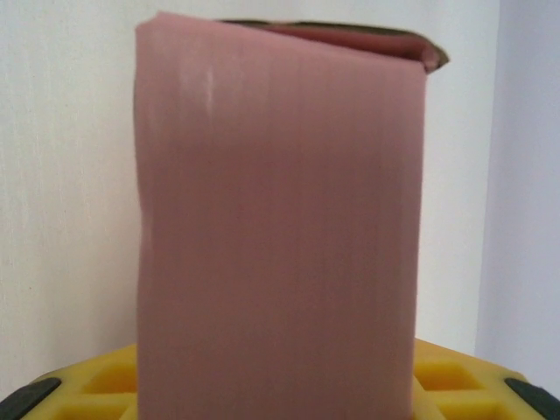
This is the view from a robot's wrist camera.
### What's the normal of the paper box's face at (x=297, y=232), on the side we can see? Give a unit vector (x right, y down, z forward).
x=0.15, y=0.06, z=-0.99

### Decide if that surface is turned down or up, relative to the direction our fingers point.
Up.

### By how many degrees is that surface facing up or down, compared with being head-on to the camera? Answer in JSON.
{"direction": "down", "degrees": 7}

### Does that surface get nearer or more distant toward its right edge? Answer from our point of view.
More distant.

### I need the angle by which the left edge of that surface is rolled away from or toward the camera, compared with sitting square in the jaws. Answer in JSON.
{"direction": "toward", "degrees": 9}

